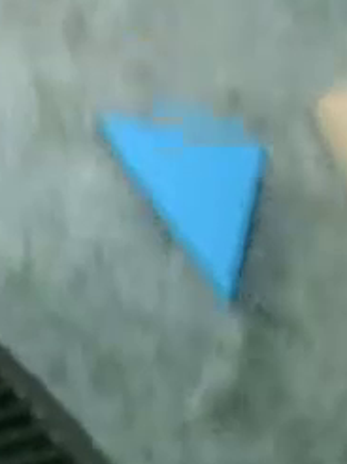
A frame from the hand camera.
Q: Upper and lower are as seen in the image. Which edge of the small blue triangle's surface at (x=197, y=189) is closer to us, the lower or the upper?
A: The lower edge.
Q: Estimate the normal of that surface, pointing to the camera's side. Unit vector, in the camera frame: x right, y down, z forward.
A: (-0.01, -0.30, -0.95)
